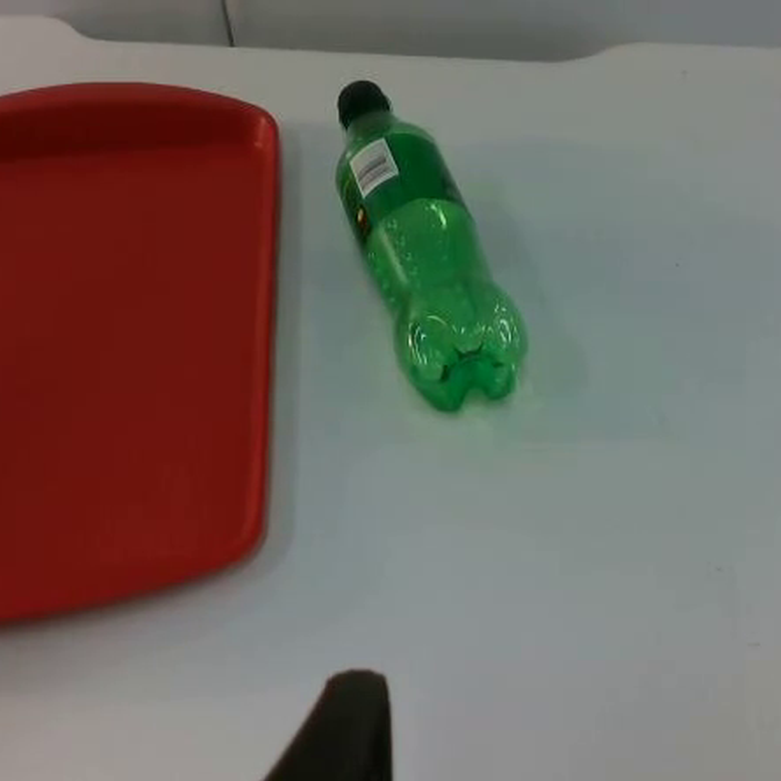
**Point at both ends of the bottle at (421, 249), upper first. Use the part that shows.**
(348, 85) and (489, 402)

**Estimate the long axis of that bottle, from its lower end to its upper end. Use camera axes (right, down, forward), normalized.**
(-0.29, -0.76, 0.58)

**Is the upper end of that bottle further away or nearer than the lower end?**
further away

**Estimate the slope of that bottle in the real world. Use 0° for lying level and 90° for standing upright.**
7°

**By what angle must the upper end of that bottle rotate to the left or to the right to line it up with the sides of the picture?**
turn it to the right by 24°

